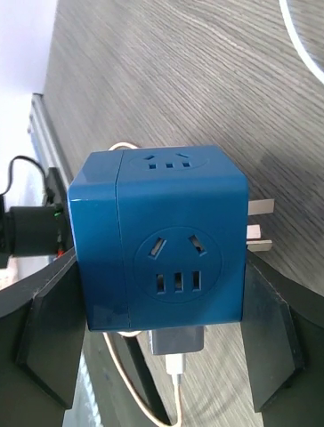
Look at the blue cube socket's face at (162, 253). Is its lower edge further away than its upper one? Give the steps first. Normal (right, down, forward): x=0.05, y=0.31, z=-0.95
Result: Yes
